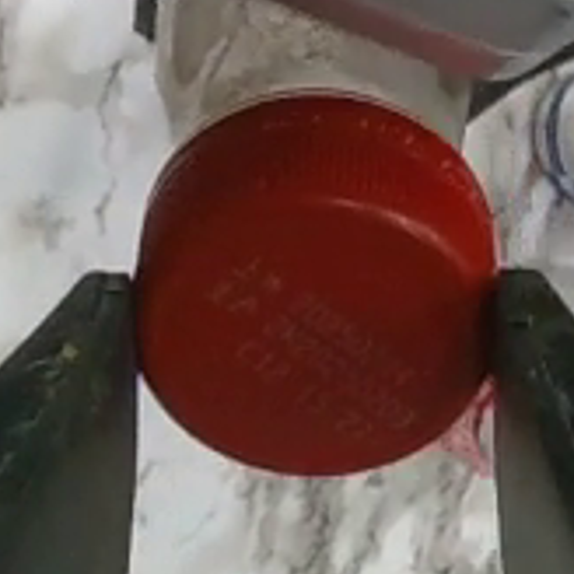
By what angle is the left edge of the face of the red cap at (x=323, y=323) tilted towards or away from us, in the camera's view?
1° towards.
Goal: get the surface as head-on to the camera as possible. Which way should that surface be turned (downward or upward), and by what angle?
Turn it 32° up.
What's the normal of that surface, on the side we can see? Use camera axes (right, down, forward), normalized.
[0.00, 0.51, -0.86]
